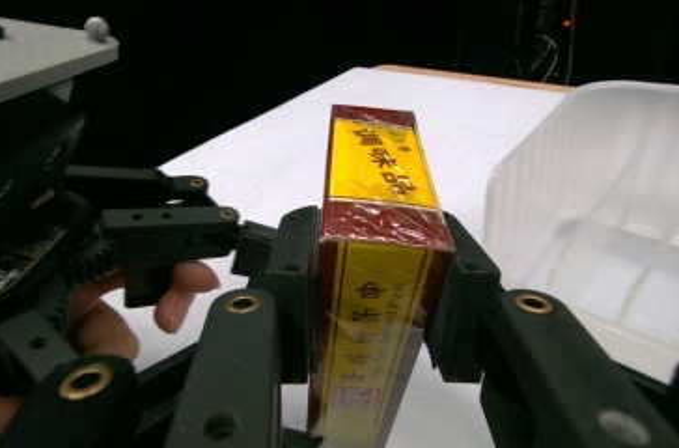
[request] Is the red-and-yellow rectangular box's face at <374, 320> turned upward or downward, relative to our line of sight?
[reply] Down.
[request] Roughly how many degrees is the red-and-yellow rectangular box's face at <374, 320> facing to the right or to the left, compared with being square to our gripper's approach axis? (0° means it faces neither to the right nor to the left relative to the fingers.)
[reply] Right by 4°.
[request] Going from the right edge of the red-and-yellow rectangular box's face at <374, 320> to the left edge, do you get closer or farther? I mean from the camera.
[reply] Closer.
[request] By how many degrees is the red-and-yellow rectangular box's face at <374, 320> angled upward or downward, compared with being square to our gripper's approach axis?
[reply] Down by 16°.
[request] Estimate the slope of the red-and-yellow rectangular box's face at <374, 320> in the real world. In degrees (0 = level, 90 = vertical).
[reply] 87°.
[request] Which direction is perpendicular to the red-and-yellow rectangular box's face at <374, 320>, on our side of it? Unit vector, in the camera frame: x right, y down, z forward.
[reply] (0.09, 0.55, -0.83)
